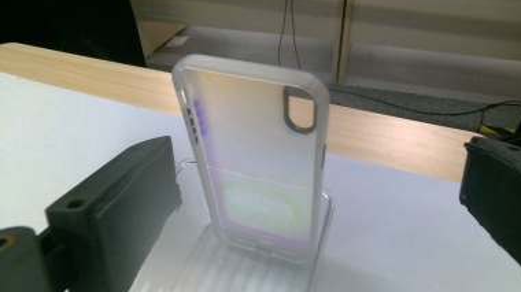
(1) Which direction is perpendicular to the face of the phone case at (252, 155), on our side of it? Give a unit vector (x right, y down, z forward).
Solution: [-0.31, 0.69, -0.66]
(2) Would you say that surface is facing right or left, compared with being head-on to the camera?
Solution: left
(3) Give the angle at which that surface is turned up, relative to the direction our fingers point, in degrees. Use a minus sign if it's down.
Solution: -24
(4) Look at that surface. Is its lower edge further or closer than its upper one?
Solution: further
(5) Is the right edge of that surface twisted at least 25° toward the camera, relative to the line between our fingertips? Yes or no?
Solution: no
